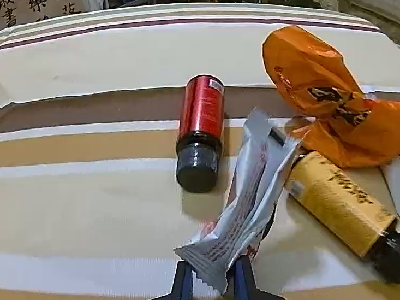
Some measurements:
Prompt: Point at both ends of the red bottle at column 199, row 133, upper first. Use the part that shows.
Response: column 204, row 74 and column 195, row 192

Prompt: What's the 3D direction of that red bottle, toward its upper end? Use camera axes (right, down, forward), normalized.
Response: [0.05, -0.76, 0.65]

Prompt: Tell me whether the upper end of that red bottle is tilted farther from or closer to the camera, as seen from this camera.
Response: Farther.

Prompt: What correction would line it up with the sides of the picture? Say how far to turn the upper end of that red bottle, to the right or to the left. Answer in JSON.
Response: {"turn": "left", "degrees": 4}

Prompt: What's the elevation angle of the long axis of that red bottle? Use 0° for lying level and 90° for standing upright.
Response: 5 degrees.

